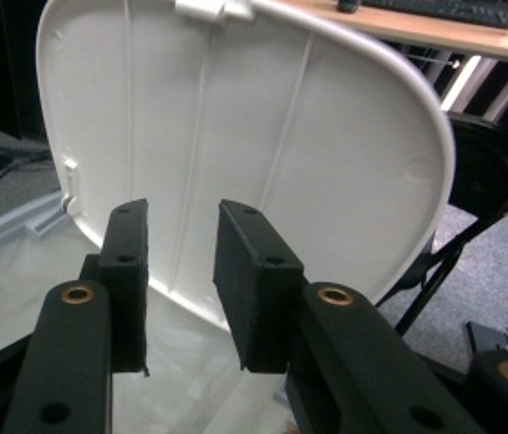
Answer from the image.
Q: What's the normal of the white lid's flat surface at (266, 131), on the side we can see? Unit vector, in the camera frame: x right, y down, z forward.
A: (-0.43, 0.55, -0.72)
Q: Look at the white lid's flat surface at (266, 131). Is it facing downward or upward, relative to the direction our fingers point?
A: down
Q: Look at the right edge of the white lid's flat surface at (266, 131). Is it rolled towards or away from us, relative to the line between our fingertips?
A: towards
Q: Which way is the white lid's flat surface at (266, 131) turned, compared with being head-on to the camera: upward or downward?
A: down
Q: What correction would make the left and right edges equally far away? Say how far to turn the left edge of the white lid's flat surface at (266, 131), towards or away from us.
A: turn it towards us by 26 degrees
